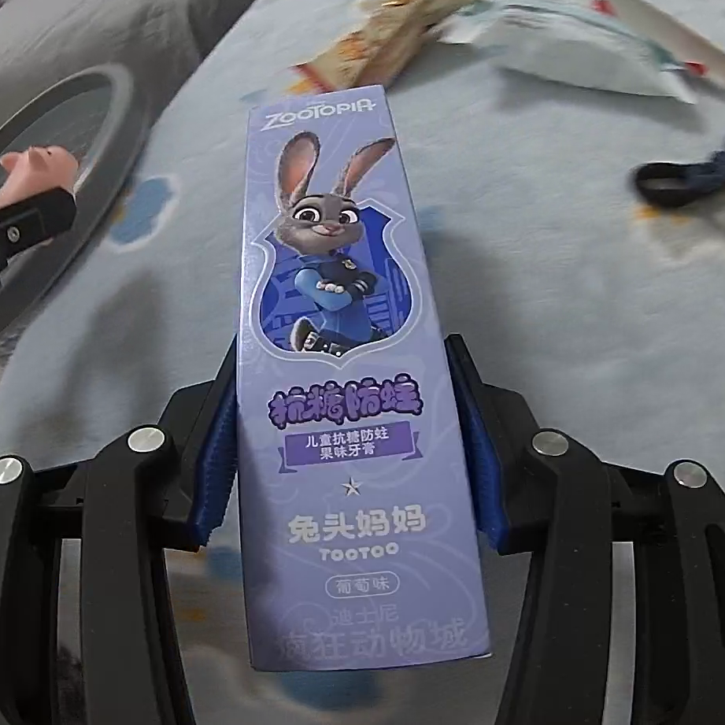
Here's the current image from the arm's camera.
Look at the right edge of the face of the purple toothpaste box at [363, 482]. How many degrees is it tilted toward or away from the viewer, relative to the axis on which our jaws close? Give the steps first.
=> Normal (right, down, forward): (-0.10, -0.39, -0.91)
Line between the fingertips: (1.00, 0.00, 0.03)
Result: 8 deg toward the viewer
